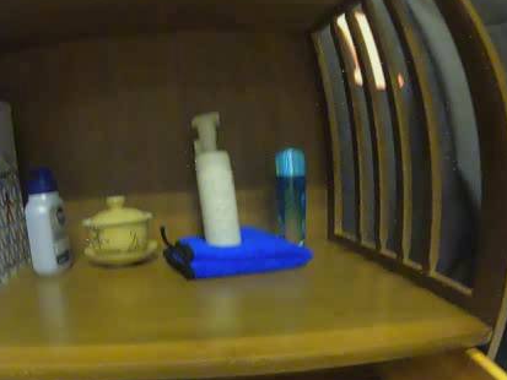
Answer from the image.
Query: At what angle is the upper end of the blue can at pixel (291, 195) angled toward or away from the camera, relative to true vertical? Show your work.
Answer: Ends: upper (289, 147); lower (290, 243)
Axis, lower to upper (right, down, forward): x=-0.02, y=-0.98, z=-0.20
Up: x=-0.02, y=-0.99, z=-0.11
Result: 5° toward.
